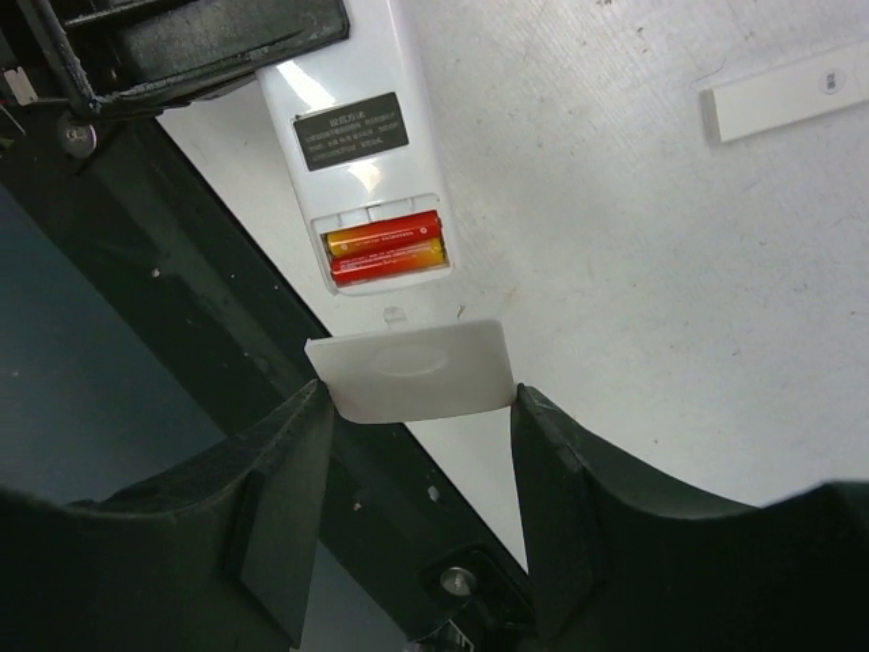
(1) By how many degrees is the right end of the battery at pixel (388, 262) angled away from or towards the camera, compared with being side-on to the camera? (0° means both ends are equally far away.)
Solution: 14 degrees towards the camera
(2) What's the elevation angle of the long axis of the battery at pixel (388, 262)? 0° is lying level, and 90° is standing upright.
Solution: 4 degrees
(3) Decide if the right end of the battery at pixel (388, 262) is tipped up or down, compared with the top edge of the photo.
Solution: Up
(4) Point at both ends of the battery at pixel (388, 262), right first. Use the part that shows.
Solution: (444, 249) and (332, 275)
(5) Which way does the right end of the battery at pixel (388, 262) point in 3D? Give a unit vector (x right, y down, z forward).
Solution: (0.96, -0.19, -0.18)
